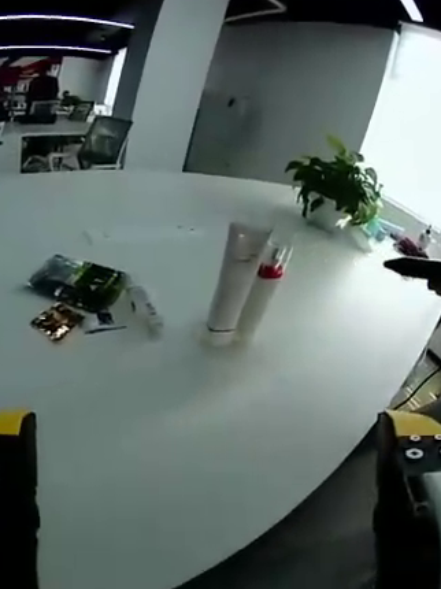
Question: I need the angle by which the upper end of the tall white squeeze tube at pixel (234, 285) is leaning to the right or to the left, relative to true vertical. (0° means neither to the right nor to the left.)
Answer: Left by 2 deg.

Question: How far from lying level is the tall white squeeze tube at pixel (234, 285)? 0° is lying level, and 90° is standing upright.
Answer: 87 deg.

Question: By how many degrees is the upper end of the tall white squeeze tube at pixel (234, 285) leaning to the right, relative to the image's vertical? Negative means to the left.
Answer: 17

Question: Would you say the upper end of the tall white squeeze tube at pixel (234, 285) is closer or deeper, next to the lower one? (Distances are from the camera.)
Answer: Closer.

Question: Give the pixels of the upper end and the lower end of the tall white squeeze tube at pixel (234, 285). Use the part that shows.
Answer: (252, 224) and (215, 345)

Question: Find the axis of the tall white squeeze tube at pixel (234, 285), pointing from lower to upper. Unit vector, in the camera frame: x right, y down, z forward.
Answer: (0.23, -0.82, -0.53)

